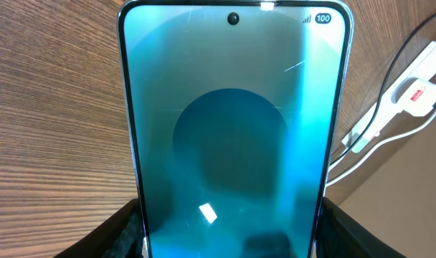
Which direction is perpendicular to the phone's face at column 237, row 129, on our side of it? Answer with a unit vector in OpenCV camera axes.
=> (-0.10, 0.33, -0.94)
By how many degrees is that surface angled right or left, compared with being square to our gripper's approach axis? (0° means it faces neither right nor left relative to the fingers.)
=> 3 degrees left
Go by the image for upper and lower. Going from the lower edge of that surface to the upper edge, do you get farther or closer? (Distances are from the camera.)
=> closer
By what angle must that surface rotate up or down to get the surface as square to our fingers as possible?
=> turn it 7 degrees down
